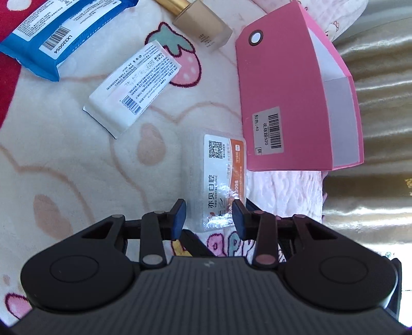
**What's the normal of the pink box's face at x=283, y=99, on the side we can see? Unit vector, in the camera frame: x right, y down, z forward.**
[-0.81, 0.03, -0.59]

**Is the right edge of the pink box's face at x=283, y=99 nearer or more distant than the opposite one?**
nearer

